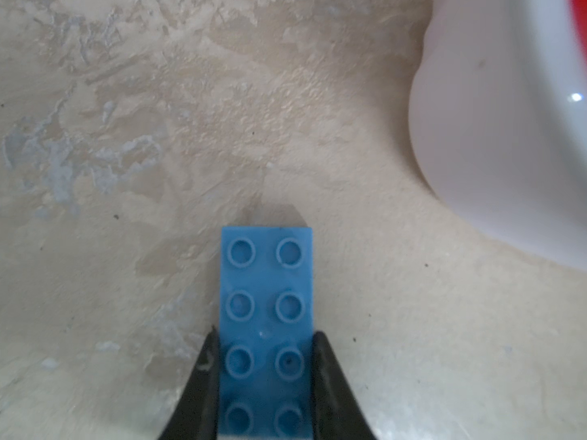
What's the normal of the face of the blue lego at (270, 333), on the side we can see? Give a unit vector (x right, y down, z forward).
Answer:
x=0.07, y=-0.05, z=-1.00
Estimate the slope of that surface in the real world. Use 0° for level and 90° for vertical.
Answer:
3 deg
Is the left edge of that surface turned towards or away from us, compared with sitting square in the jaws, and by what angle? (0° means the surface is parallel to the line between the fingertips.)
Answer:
away by 3 deg
